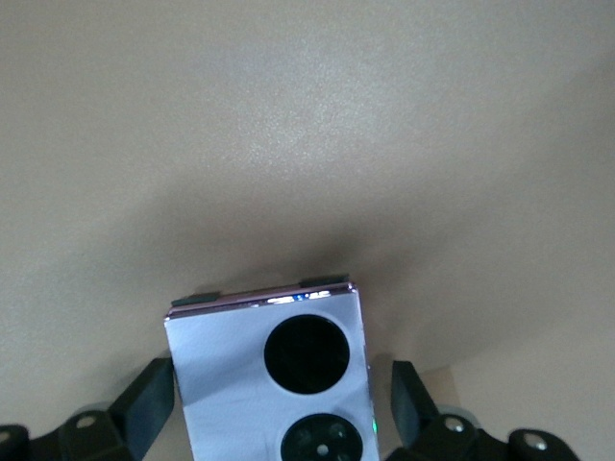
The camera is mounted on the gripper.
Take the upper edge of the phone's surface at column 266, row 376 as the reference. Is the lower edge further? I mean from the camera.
yes
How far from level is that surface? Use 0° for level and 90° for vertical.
2°
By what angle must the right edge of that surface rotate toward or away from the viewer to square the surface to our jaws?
turn it away from the viewer by 2°
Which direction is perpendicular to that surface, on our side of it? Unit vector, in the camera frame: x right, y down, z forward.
[-0.03, 0.10, -0.99]
